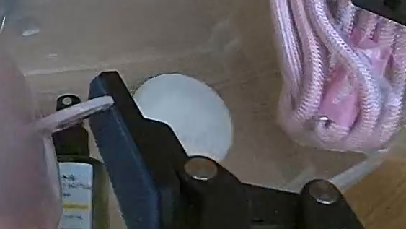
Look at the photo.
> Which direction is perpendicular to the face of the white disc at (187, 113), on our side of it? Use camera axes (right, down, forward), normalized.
x=0.46, y=-0.49, z=-0.74
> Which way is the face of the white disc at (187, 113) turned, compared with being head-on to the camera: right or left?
right
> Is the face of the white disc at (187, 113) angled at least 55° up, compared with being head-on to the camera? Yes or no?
no
